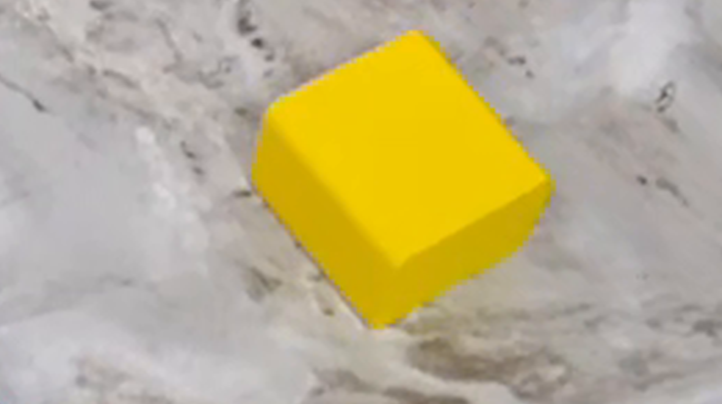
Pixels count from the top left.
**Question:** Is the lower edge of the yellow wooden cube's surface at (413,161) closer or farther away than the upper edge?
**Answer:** Closer

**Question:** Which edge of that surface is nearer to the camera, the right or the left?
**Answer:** The left edge

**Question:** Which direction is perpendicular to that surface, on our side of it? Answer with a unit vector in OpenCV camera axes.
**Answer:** [0.22, -0.61, -0.76]

